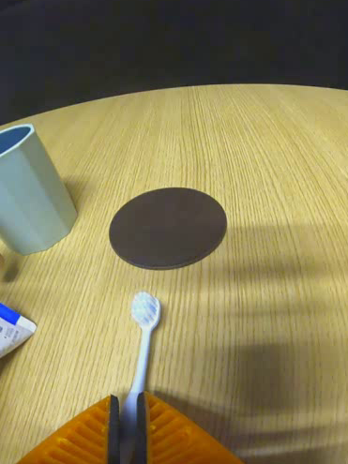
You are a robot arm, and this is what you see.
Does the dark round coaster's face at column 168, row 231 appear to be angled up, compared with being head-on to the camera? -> yes
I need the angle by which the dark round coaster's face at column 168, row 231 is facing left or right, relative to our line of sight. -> 11 degrees left
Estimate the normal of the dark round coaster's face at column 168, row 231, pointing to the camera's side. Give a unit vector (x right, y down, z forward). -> [-0.12, -0.68, -0.72]
